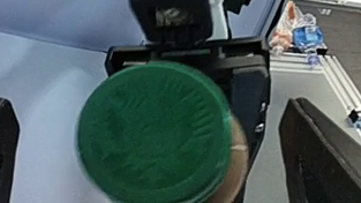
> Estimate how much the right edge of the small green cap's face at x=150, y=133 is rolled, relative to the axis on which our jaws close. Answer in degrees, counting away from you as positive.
-10
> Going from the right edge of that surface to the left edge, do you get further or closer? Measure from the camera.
Further
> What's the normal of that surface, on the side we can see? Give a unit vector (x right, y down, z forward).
(-0.10, -0.10, -0.99)
